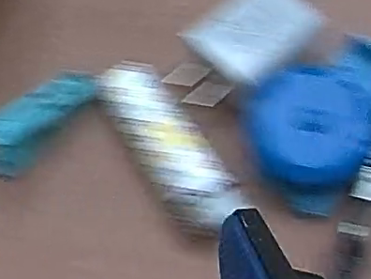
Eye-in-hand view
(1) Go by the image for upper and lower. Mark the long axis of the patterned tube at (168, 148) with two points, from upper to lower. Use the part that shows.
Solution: (113, 65) and (223, 231)
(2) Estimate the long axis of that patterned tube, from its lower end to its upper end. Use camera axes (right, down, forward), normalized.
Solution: [-0.52, -0.75, 0.41]
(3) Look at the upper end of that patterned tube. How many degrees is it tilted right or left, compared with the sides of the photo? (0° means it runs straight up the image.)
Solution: Left by 34°.
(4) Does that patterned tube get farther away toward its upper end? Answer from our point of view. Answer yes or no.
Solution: Yes.
